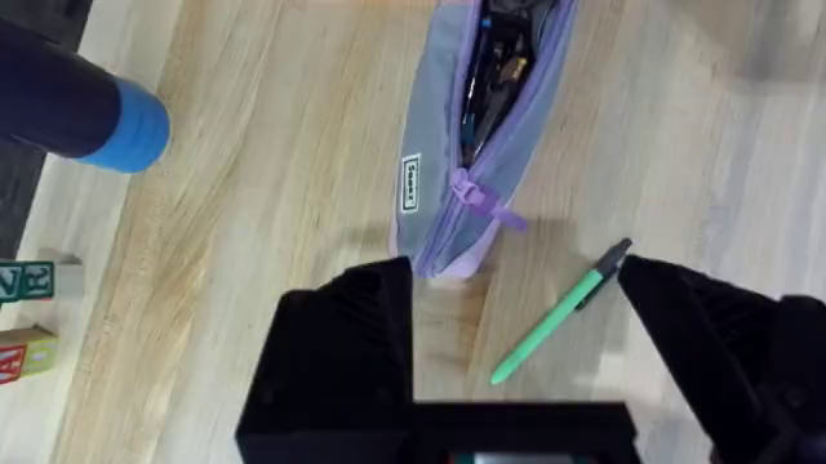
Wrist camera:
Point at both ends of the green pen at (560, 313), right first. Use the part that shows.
(632, 241) and (491, 382)

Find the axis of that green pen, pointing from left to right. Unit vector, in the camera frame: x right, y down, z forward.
x=0.69, y=-0.72, z=-0.04

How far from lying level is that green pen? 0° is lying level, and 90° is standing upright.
1°.

